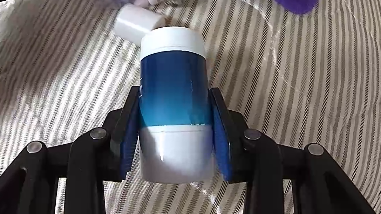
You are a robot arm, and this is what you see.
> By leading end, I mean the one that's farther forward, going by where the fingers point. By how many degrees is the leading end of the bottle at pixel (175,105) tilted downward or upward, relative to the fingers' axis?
Upward by 52 degrees.
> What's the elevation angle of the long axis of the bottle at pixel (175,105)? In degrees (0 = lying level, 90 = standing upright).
1 degree.
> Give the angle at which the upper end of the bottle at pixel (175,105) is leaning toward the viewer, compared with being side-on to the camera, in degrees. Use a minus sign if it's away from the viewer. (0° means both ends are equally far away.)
-6
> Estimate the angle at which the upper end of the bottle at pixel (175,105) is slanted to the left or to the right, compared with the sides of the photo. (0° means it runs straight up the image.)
To the left by 1 degree.
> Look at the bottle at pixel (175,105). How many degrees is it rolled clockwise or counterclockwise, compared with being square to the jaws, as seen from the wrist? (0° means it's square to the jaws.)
Counterclockwise by 2 degrees.
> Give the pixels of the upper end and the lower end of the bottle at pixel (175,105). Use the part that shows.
(173,26) and (177,183)
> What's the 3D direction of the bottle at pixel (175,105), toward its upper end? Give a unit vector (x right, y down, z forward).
(-0.04, -1.00, 0.09)
